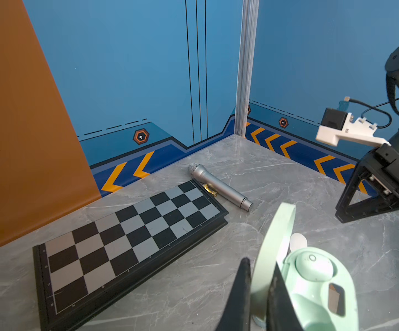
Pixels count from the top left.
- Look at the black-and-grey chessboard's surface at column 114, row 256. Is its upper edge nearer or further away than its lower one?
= Further away.
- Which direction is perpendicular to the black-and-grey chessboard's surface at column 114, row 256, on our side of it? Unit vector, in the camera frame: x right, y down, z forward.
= (-0.03, -0.82, -0.57)
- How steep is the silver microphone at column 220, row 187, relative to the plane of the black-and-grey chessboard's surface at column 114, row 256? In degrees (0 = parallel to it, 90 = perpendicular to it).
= 4 degrees.
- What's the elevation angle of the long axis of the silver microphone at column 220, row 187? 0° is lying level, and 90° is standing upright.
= 5 degrees.
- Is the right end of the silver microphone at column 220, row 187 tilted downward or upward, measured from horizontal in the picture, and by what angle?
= 34 degrees down.
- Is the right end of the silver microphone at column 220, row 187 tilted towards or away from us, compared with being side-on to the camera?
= Towards.
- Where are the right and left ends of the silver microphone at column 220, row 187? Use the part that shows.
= column 251, row 207 and column 188, row 165
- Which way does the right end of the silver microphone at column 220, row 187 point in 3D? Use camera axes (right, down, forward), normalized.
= (0.70, 0.45, -0.56)
